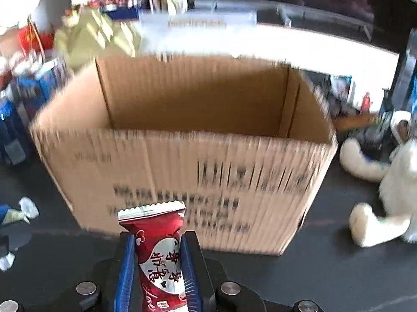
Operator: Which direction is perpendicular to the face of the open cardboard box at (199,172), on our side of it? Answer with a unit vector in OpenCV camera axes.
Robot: [-0.09, 0.68, -0.73]
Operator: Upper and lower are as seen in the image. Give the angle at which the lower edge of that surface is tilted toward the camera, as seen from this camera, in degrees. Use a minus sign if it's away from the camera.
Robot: -47
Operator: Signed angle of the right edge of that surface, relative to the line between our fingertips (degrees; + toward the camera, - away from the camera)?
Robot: 13
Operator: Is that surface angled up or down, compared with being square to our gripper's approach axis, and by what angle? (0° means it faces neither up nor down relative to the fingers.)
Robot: down by 33 degrees
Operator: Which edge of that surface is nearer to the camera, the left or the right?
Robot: right
